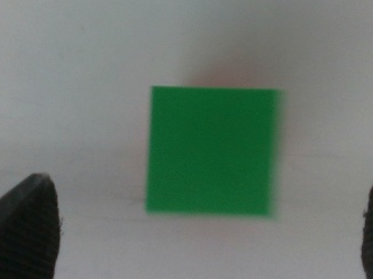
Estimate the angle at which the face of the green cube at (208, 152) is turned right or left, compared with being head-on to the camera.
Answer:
2° left
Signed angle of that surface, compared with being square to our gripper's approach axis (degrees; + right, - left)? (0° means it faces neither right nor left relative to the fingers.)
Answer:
-5
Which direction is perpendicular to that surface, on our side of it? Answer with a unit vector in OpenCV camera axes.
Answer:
(-0.08, -0.01, -1.00)
